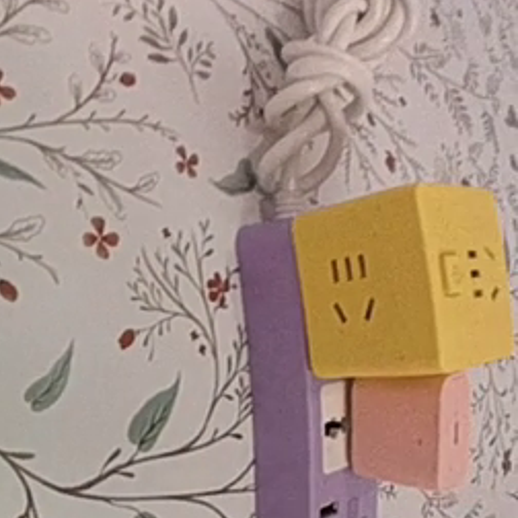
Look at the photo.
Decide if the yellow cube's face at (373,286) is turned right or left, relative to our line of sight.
Left.
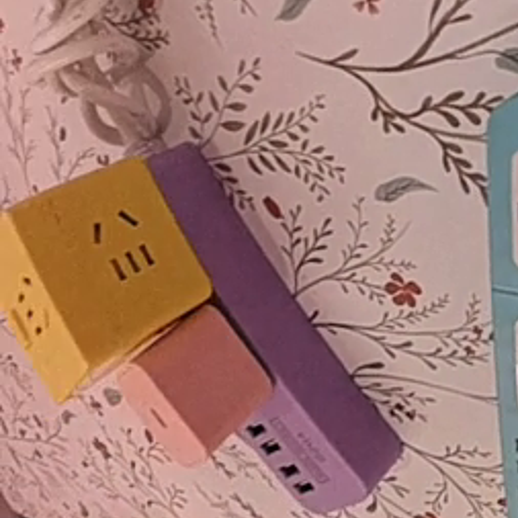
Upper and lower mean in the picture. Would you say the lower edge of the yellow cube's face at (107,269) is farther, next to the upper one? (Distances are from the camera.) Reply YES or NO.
NO
